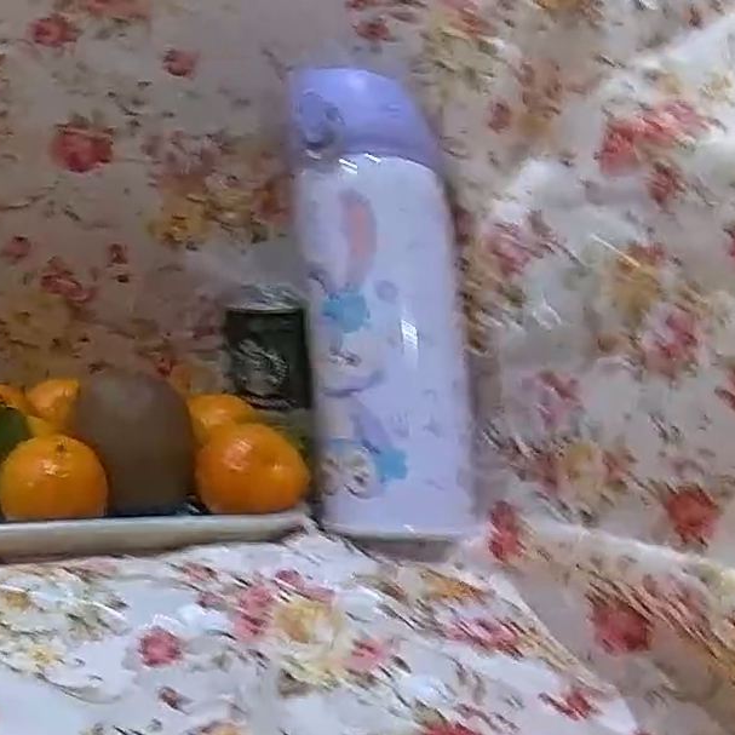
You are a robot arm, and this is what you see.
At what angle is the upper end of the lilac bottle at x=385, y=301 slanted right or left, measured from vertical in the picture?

4° left

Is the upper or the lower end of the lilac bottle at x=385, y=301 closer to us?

Lower

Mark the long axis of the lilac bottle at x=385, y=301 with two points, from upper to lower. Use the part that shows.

x=356, y=67 and x=390, y=538

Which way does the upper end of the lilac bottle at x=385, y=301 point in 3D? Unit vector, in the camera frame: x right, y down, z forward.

[0.01, -0.99, 0.12]

